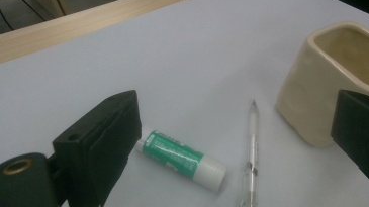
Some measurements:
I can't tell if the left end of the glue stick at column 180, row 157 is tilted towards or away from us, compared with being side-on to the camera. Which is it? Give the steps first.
Ends: left column 138, row 135; right column 222, row 180
Axis, right to left (right, down, forward): [-0.86, -0.41, 0.29]
Result: away
